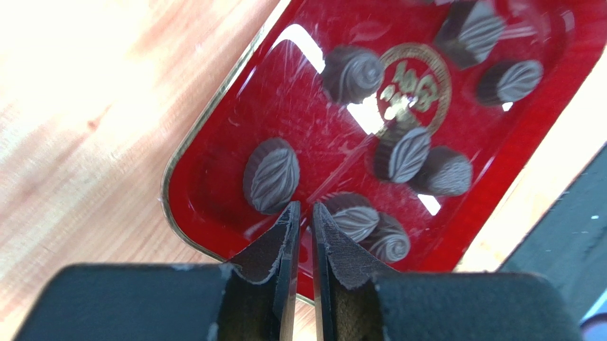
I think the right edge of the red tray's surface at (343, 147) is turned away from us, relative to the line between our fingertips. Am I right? Yes.
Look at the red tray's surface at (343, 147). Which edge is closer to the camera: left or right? Left.
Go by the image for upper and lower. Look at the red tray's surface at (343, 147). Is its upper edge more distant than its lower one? No.
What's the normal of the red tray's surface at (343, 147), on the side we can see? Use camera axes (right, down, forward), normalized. x=0.28, y=0.23, z=-0.93
